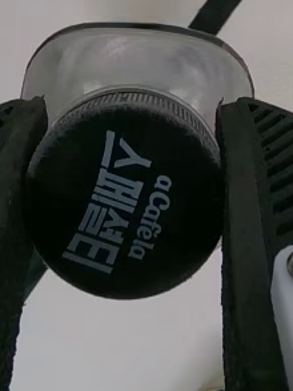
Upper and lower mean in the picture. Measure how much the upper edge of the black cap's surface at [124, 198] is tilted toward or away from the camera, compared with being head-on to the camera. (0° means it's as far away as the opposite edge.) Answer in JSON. {"direction": "toward", "degrees": 19}
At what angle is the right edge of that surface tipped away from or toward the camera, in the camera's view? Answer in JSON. {"direction": "toward", "degrees": 5}
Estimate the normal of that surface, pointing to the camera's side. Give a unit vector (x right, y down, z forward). x=-0.04, y=0.33, z=-0.94
